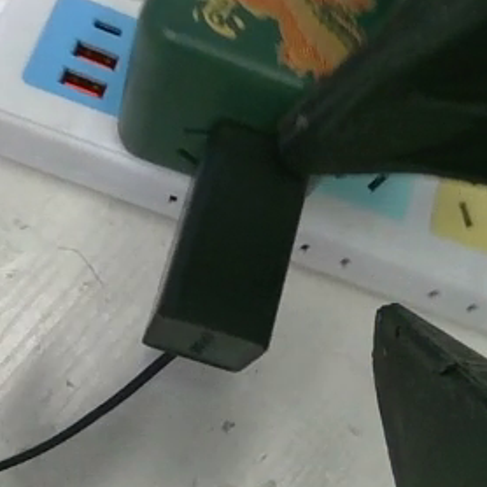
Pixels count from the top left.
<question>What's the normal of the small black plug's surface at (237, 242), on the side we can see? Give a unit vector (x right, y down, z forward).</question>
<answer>(0.19, -0.29, -0.94)</answer>
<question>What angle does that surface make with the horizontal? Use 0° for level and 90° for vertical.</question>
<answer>6 deg</answer>
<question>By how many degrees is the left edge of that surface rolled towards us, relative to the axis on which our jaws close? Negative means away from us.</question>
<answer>9</answer>
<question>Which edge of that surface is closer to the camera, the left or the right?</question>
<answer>left</answer>
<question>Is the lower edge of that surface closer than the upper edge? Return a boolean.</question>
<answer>true</answer>
